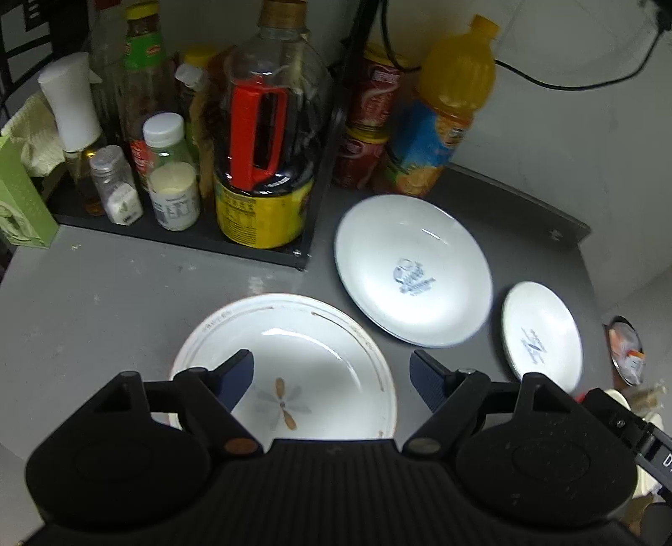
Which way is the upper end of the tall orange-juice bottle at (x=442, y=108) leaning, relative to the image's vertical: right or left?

Right

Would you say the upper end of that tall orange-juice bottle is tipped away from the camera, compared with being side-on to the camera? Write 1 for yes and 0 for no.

0

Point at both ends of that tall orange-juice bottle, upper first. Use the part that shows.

(x=485, y=18) and (x=395, y=200)

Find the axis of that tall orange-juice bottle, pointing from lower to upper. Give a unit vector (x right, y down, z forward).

(0.25, -0.58, -0.78)

